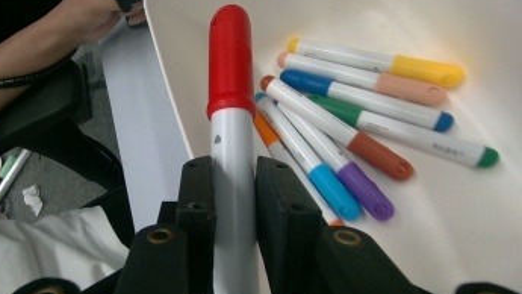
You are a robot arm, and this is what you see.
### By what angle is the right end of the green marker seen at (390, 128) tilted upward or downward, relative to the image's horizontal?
19° down.

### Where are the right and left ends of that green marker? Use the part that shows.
(494, 164) and (308, 99)

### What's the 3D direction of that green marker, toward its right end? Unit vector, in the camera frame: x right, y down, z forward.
x=0.89, y=0.39, z=-0.24

